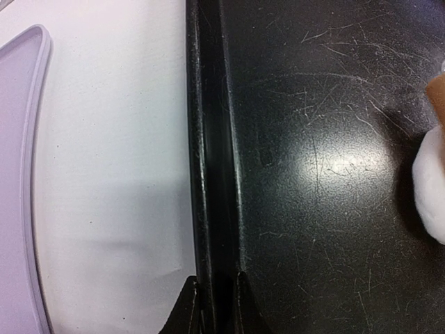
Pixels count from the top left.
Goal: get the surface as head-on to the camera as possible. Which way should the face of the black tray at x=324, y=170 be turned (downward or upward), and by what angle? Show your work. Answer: Normal (right, down, forward): [-0.15, -0.11, -0.98]
Result: Turn it downward by 6 deg.
